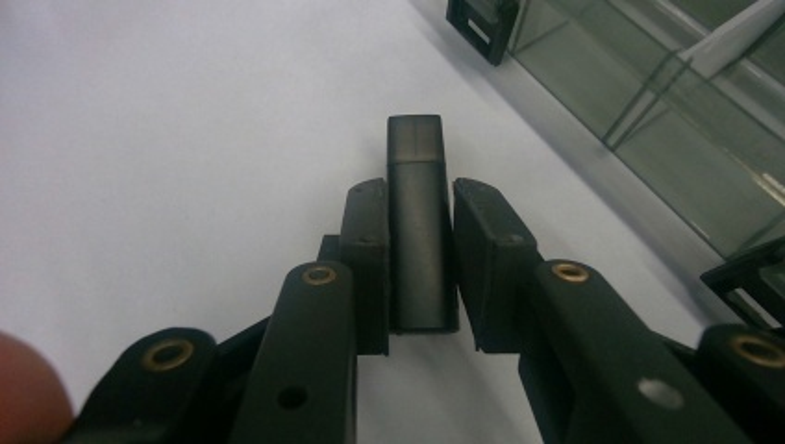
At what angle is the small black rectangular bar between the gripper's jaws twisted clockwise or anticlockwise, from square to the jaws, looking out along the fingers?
2 degrees anticlockwise

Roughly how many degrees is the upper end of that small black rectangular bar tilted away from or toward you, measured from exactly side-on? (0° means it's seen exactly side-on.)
22 degrees away

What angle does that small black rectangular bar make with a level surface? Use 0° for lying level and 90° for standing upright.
0 degrees

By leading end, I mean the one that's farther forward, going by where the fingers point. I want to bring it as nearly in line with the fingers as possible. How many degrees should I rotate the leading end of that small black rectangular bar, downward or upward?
Turn it 51 degrees down

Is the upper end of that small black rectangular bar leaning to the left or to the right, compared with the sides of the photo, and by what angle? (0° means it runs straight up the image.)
3 degrees left

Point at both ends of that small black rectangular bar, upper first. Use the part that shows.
(414, 114) and (426, 332)

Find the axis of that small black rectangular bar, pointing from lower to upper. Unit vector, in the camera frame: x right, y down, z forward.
x=-0.03, y=-0.94, z=0.35

